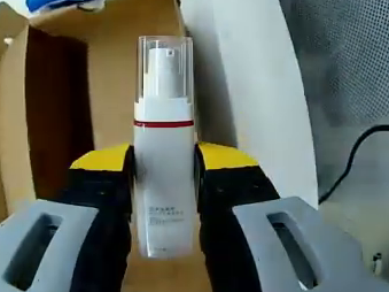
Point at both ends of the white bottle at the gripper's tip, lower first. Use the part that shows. [165, 258] and [166, 37]
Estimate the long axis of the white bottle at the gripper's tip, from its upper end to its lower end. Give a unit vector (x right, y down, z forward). [0.00, 0.99, 0.14]
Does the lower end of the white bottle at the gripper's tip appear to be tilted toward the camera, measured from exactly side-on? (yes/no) no
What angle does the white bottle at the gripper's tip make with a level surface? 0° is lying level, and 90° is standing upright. 1°
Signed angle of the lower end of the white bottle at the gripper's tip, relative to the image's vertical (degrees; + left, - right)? 0
